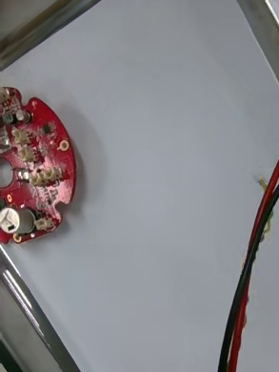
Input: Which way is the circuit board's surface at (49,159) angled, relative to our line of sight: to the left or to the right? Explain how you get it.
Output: Normal (right, down, forward): (-0.38, -0.09, -0.92)
Result: to the left
